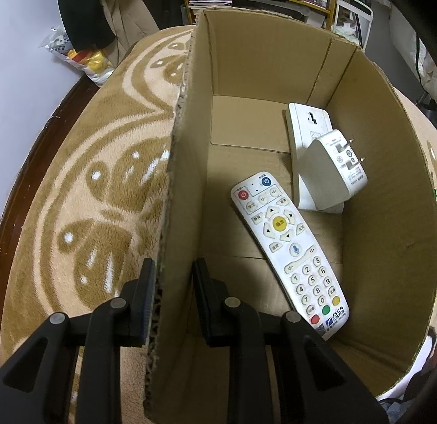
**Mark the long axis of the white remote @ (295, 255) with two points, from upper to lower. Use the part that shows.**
(245, 178) and (332, 336)

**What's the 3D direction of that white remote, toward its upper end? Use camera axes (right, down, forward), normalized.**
x=-0.51, y=-0.82, z=0.28

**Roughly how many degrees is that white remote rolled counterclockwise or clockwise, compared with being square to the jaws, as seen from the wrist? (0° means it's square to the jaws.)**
32 degrees CCW

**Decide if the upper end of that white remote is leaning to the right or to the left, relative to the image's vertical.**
left

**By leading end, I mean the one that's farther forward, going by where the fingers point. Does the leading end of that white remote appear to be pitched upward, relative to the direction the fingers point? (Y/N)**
Y

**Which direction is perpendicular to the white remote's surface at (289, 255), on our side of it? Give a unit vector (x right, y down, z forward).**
x=0.01, y=-0.33, z=-0.95

